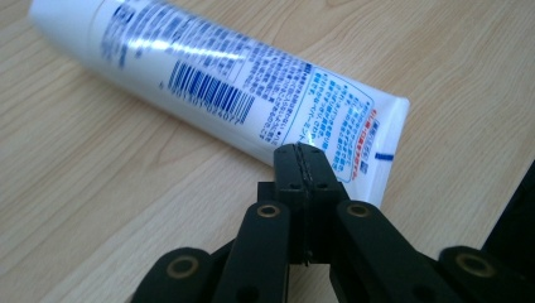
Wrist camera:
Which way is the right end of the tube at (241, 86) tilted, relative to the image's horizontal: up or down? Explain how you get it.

Ends: right (406, 153); left (31, 1)
Result: down

